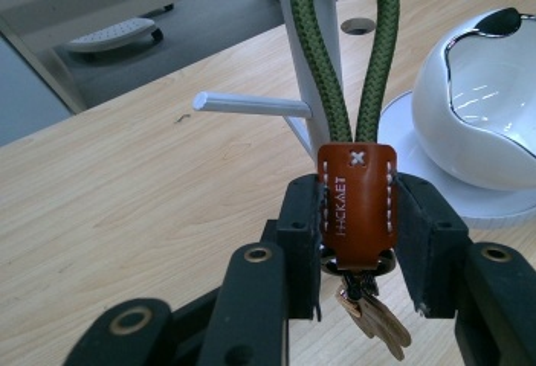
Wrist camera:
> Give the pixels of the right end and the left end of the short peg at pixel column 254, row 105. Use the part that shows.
column 312, row 109 and column 193, row 101
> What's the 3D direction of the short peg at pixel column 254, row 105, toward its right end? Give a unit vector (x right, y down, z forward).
[0.78, -0.11, 0.62]
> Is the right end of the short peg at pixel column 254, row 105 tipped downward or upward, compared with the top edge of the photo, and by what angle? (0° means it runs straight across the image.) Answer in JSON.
{"direction": "down", "degrees": 4}
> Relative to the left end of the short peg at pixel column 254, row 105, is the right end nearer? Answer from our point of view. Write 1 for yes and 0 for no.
0
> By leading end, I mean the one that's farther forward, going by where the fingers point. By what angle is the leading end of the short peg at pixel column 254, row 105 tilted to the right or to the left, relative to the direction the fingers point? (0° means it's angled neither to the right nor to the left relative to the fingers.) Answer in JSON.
{"direction": "right", "degrees": 42}
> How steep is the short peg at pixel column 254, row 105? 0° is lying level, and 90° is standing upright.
34 degrees
